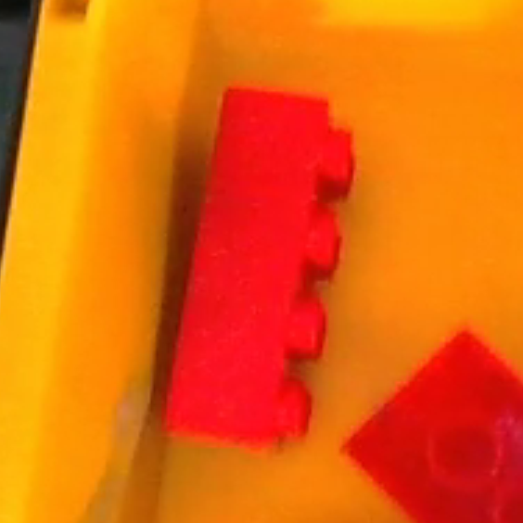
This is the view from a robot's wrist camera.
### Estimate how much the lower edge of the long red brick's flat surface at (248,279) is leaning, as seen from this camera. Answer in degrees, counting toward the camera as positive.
11

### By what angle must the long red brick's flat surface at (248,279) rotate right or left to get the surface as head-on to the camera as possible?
Turn it right by 8°

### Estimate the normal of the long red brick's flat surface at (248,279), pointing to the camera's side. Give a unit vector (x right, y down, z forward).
x=-0.13, y=-0.20, z=-0.97

